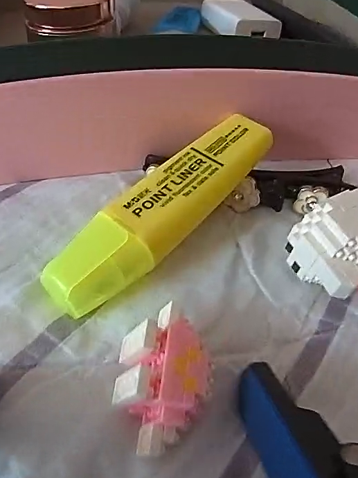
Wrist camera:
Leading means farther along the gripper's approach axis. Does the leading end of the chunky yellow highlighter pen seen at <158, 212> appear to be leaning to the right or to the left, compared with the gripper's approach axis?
right
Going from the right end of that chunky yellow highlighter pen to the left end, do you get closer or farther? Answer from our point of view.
closer
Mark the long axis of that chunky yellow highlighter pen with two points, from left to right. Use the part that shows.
<54, 304> and <262, 121>
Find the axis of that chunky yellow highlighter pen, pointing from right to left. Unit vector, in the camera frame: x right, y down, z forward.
(-0.64, 0.61, -0.46)
